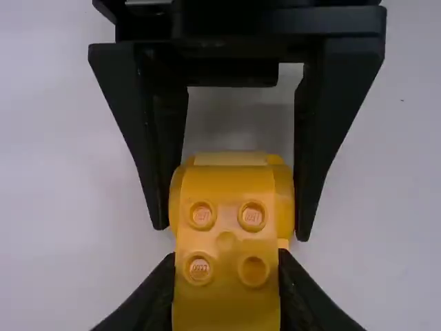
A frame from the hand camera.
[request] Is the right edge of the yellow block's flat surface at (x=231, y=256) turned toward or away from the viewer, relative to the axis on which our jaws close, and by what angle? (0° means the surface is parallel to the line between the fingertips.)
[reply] 1° toward
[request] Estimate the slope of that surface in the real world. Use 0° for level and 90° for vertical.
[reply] 5°
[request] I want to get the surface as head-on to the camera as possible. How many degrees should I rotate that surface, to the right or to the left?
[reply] turn it 1° right
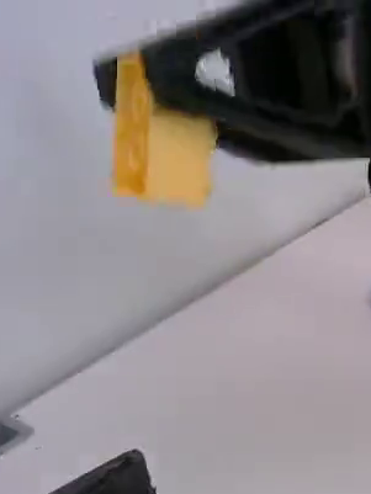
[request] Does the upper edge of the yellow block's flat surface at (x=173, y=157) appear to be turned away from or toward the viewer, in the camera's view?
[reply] toward
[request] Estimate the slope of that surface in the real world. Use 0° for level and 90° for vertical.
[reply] 85°
